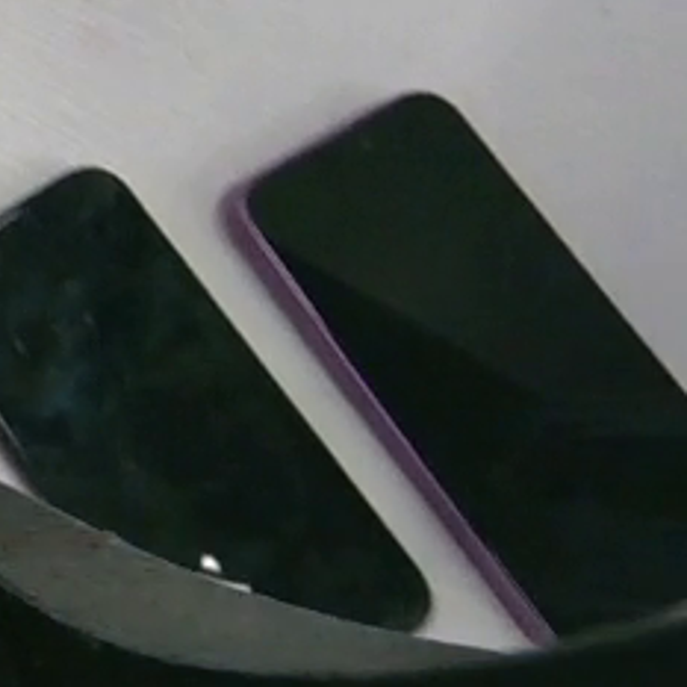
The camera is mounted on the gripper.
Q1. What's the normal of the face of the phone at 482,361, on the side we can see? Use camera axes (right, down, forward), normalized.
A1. (0.49, -0.15, -0.86)

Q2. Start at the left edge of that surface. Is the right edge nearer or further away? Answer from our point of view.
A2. Further away.

